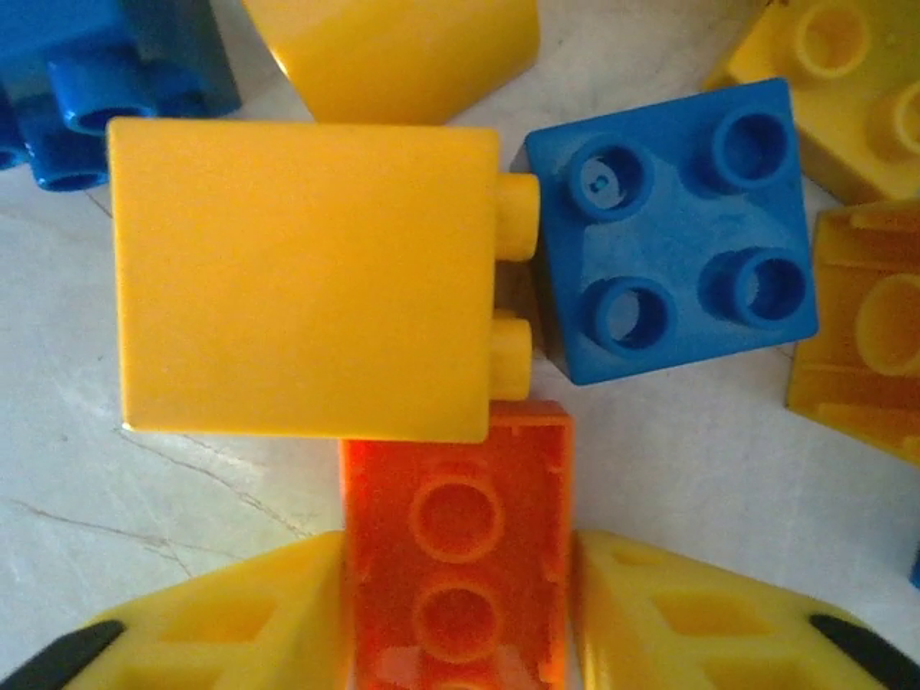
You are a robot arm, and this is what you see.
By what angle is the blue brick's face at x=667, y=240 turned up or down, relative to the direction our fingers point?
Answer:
18 deg up
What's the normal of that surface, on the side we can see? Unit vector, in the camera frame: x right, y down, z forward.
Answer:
[0.00, 0.14, -0.99]
